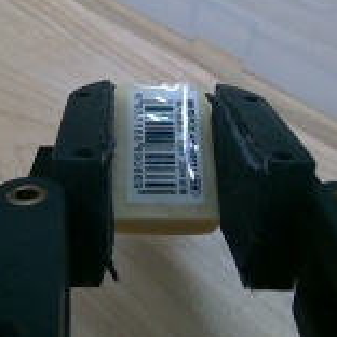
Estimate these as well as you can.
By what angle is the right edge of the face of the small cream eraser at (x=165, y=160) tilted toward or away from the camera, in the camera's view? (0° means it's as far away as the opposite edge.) away by 4°
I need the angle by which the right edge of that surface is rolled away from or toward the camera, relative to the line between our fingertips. toward by 1°
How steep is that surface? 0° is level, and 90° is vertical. 6°
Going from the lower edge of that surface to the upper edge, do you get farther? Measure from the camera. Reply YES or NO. YES
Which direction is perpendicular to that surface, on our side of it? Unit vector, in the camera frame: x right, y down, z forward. [0.07, -0.39, -0.92]
